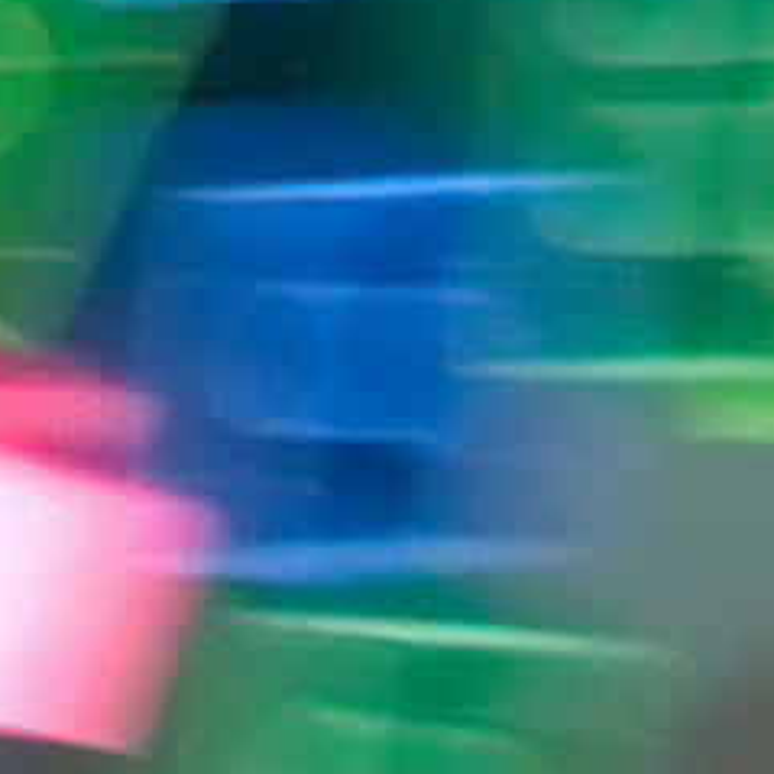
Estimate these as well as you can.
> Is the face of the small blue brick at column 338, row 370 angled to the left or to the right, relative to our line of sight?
right
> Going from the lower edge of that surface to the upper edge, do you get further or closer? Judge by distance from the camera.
closer
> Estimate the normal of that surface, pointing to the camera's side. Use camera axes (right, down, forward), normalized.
[0.60, 0.37, -0.71]
